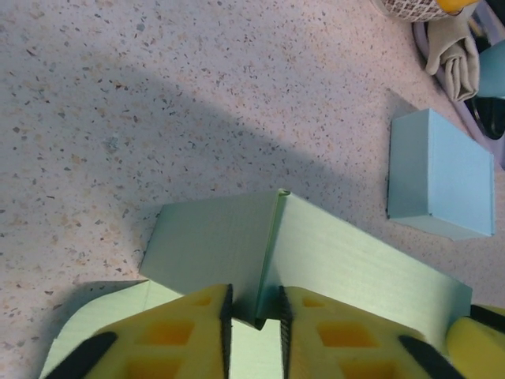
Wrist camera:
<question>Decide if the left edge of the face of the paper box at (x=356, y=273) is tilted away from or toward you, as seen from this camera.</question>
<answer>toward</answer>
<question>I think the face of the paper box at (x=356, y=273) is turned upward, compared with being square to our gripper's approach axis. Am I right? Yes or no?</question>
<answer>yes</answer>
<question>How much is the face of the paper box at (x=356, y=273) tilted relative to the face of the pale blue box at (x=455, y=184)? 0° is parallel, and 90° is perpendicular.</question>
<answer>4°</answer>
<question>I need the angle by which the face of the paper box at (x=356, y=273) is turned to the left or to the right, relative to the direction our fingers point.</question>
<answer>right by 40°</answer>
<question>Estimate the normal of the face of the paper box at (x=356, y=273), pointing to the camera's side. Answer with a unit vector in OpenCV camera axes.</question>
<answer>x=0.58, y=-0.01, z=-0.81</answer>
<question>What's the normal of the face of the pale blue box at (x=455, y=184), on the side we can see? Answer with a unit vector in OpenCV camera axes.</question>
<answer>x=0.57, y=-0.07, z=-0.82</answer>
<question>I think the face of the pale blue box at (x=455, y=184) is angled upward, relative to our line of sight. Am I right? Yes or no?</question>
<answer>yes</answer>
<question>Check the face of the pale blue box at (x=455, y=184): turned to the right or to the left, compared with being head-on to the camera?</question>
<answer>right</answer>
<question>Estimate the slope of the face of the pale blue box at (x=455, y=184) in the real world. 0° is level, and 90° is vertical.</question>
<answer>1°</answer>
